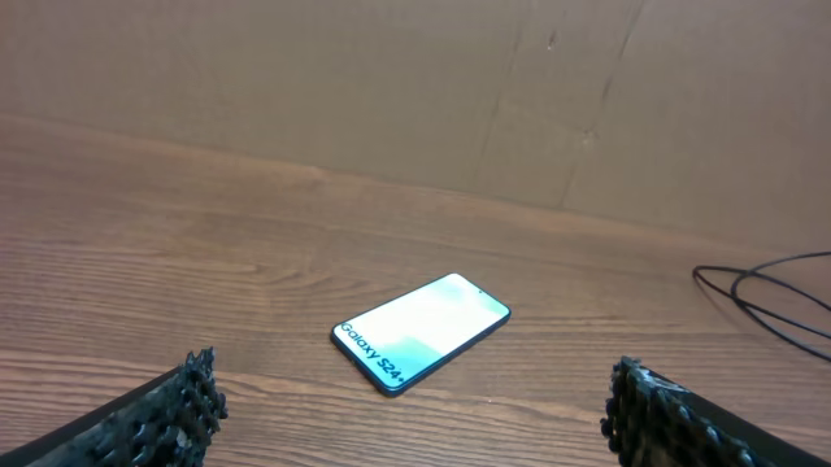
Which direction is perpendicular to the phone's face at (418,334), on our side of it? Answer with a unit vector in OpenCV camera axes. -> (0.20, -0.84, -0.50)
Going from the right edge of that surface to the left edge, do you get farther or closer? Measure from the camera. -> closer
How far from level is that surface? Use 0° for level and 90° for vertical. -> 0 degrees
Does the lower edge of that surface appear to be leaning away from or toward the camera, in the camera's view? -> toward
